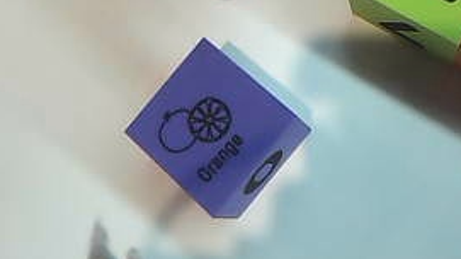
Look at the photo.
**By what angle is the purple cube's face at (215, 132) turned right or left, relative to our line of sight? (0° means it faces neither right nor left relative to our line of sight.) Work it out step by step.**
Normal (right, down, forward): x=-0.18, y=-0.07, z=-0.98
Result: Left by 12 degrees

